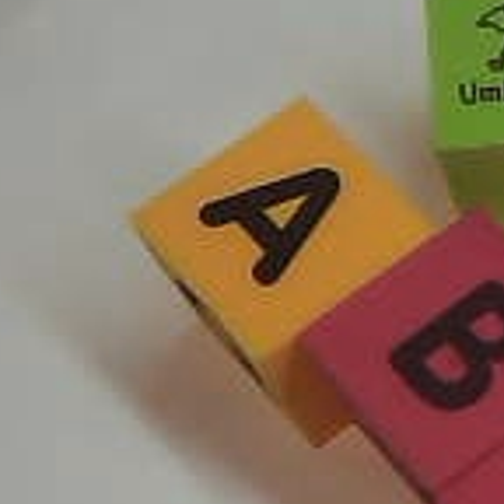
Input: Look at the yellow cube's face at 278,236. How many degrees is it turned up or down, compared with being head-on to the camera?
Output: up by 31 degrees
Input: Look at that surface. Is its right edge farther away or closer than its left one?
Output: closer
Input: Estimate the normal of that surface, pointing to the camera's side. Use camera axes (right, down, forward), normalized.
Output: x=-0.28, y=-0.49, z=-0.83
